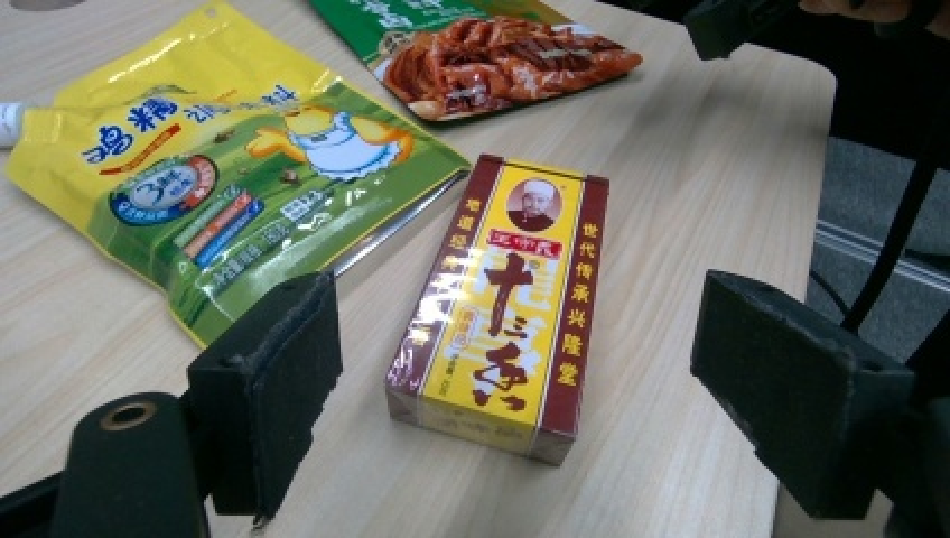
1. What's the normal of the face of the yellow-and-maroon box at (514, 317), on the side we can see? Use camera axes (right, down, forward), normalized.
[0.05, -0.64, -0.77]
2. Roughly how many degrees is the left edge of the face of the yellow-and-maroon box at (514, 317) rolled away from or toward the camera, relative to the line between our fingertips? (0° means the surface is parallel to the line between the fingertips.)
3 degrees toward
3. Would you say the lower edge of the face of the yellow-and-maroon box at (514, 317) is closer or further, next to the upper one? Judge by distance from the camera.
closer
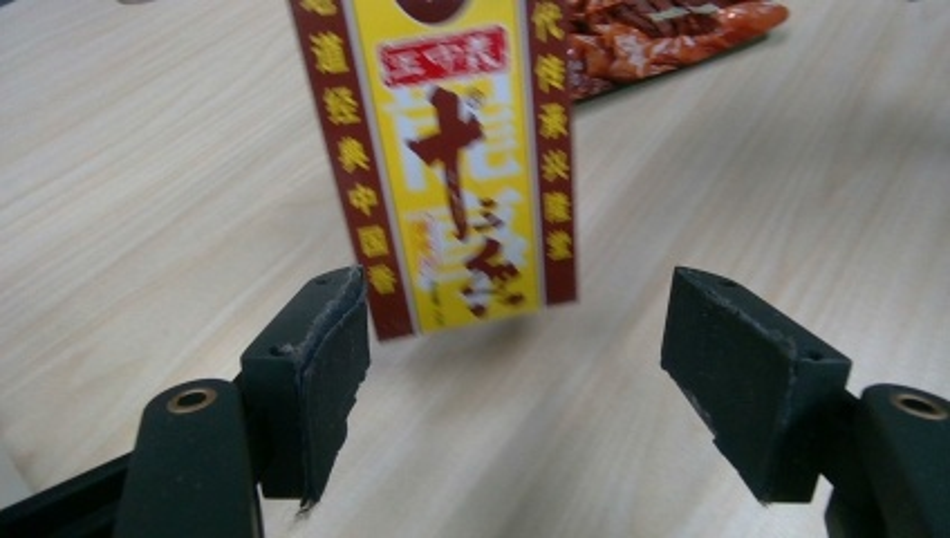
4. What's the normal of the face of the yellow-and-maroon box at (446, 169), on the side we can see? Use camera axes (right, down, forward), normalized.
[0.12, 0.38, -0.92]
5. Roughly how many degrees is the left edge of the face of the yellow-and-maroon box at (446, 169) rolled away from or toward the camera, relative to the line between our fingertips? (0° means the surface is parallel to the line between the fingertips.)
7 degrees toward
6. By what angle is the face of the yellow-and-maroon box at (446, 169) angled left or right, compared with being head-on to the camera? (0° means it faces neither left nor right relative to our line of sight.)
4 degrees right
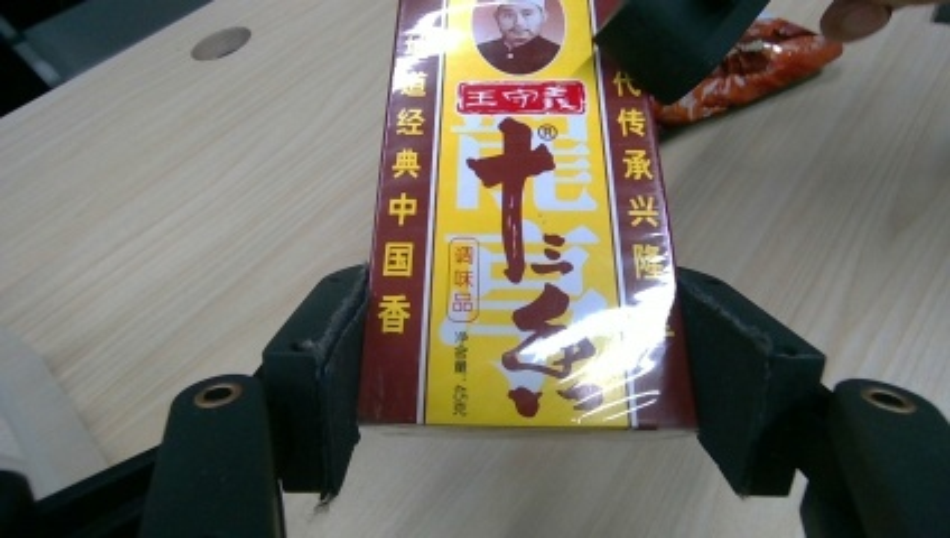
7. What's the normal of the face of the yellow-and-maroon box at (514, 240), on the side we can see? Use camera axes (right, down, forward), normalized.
[-0.04, -0.34, -0.94]
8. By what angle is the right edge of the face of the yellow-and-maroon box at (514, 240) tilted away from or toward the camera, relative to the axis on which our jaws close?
3 degrees toward
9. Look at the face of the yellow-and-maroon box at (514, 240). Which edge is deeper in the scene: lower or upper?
upper
